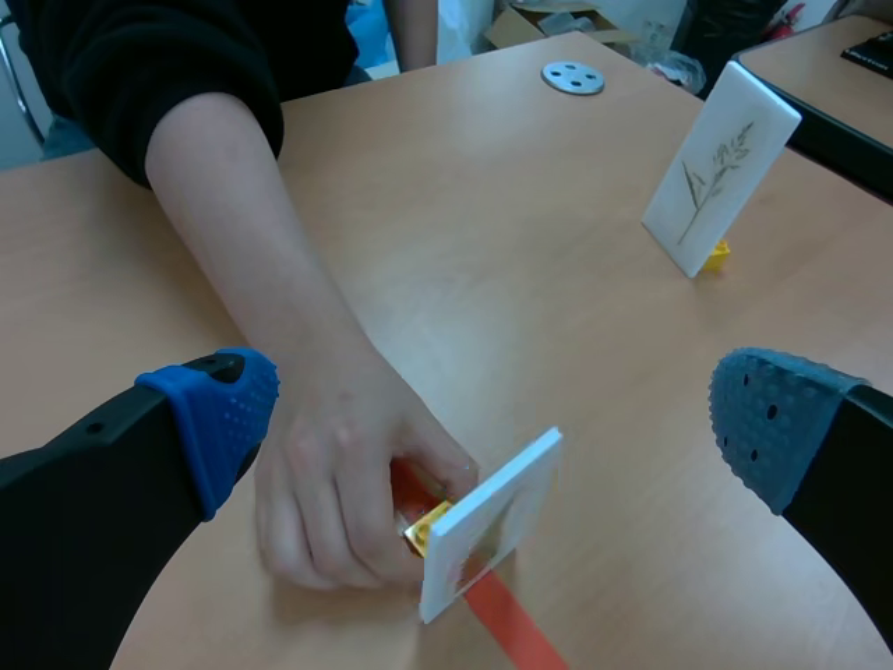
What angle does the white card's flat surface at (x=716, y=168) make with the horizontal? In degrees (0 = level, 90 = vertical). 85°.
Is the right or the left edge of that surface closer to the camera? The right edge.
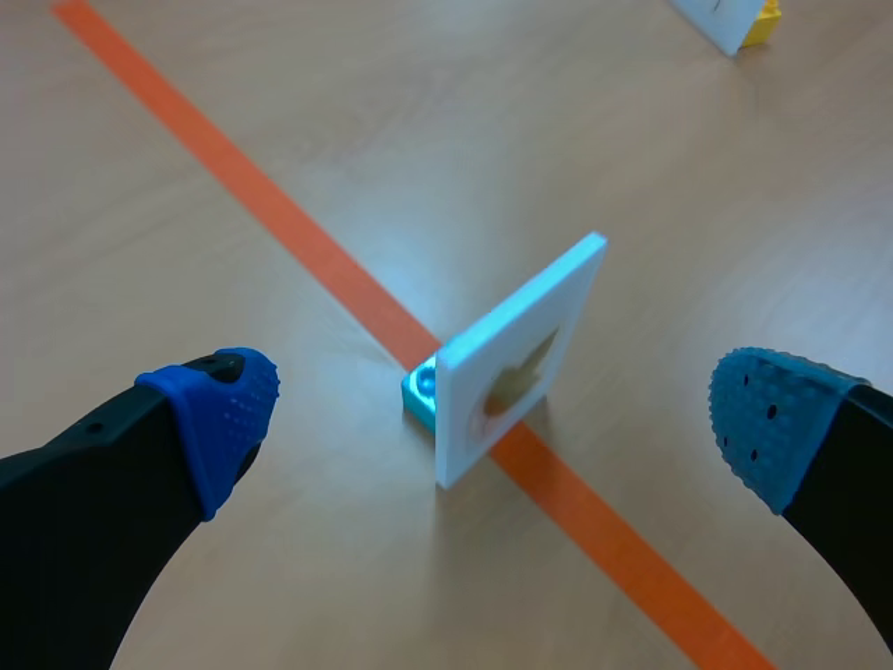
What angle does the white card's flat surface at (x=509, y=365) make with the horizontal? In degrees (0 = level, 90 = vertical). 84°.
